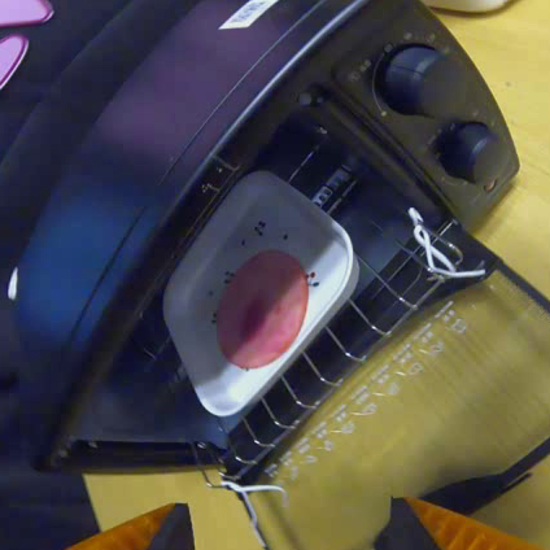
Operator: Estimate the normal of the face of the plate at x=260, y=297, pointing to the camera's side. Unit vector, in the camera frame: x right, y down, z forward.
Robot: x=-0.67, y=-0.31, z=-0.67
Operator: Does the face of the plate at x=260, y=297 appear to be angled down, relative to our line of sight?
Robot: No
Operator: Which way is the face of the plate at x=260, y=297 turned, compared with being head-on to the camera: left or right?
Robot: Left
